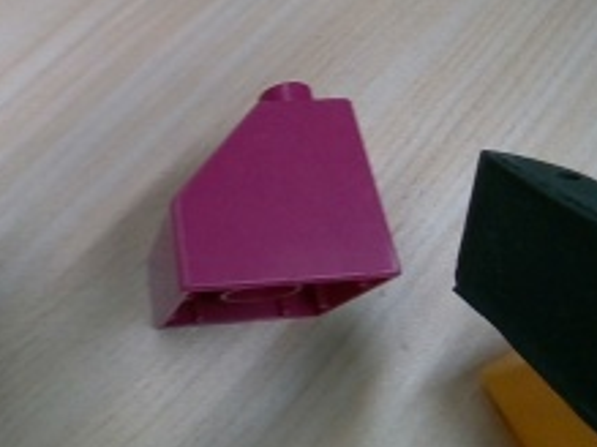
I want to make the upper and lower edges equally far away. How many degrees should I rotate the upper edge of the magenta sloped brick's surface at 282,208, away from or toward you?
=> Turn it 25° toward me
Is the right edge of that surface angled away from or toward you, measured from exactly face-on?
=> Away
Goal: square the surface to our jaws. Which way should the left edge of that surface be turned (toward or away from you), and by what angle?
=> Turn it 3° away from me
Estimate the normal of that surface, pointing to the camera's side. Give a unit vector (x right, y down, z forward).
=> x=0.30, y=-0.38, z=-0.88
